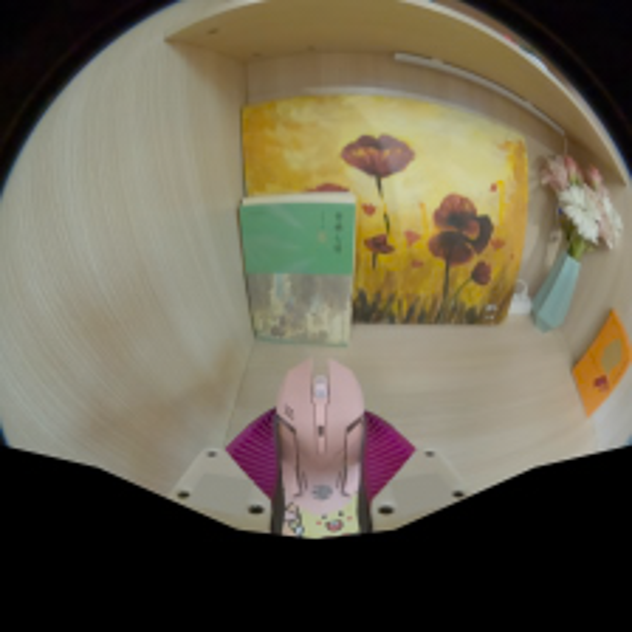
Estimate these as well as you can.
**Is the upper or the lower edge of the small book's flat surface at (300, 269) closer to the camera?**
the upper edge

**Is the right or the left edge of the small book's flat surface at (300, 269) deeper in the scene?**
the left edge

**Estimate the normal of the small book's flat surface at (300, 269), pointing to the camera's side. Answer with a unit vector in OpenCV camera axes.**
x=-0.13, y=0.50, z=-0.86

